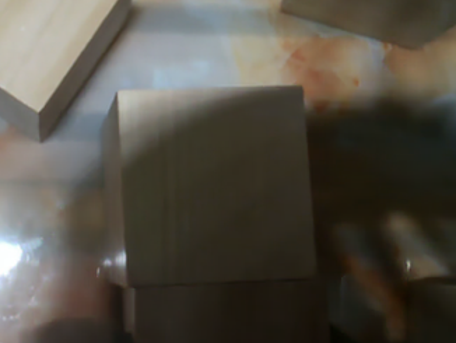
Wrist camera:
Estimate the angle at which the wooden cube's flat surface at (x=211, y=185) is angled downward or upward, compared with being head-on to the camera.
up by 6°

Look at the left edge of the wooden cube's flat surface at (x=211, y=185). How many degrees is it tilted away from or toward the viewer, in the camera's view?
toward by 14°

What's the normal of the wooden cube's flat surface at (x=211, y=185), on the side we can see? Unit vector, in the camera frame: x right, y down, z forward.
[0.27, -0.13, -0.95]

